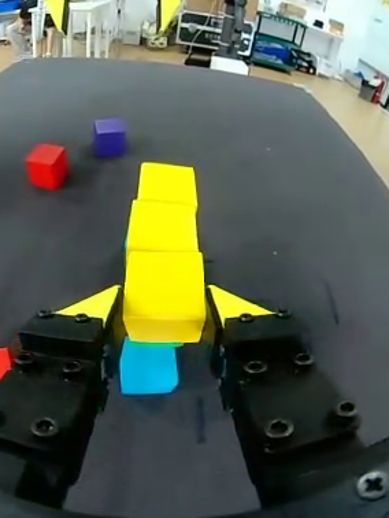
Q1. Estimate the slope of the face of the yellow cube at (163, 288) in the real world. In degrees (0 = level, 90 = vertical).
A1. 3°.

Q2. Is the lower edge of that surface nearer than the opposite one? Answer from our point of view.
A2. Yes.

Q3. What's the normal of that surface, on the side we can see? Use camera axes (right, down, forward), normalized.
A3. x=0.12, y=-0.57, z=-0.81

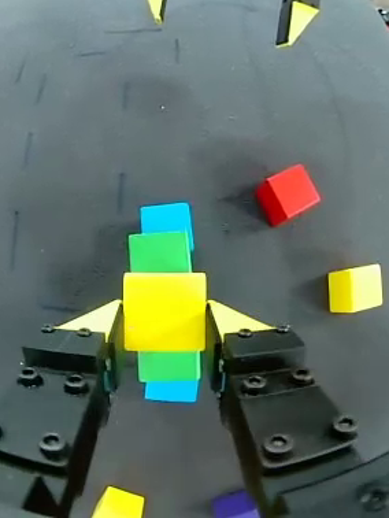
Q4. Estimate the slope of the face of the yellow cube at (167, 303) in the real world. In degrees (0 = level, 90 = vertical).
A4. 19°.

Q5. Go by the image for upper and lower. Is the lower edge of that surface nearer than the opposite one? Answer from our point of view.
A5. Yes.

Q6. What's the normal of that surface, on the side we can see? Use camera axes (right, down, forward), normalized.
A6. x=0.09, y=-0.42, z=-0.90

